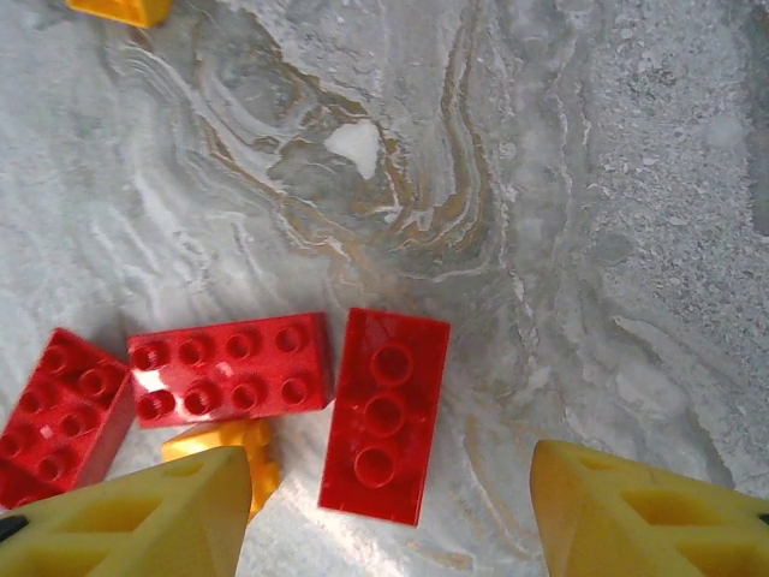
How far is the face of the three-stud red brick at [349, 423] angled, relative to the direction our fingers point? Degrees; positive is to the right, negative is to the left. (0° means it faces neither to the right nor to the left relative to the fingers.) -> -6
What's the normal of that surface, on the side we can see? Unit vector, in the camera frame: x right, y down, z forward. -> [-0.10, -0.02, -0.99]
